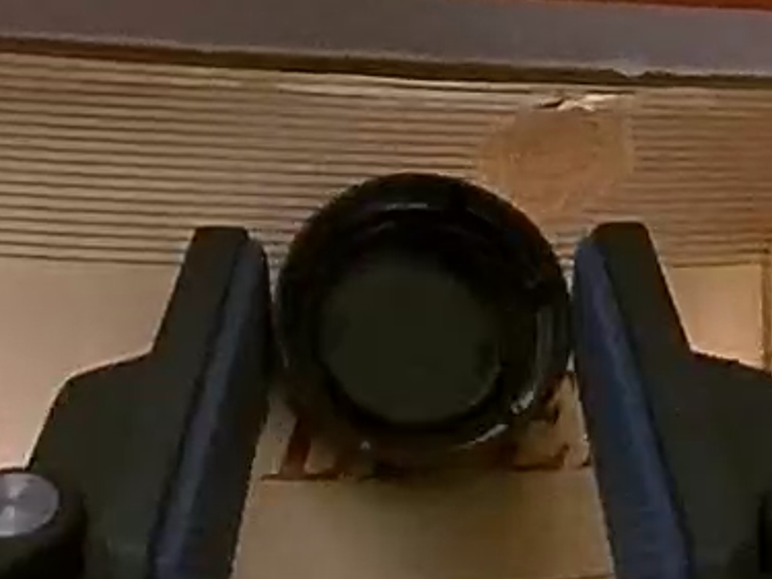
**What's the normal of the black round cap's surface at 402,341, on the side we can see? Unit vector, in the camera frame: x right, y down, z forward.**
(0.14, -0.15, -0.98)

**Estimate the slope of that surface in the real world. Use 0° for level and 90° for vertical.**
9 degrees

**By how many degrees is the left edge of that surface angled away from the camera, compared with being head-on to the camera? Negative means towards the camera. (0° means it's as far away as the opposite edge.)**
-9

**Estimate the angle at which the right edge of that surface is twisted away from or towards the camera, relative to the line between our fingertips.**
9 degrees away from the camera

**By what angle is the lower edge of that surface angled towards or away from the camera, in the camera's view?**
6 degrees towards the camera

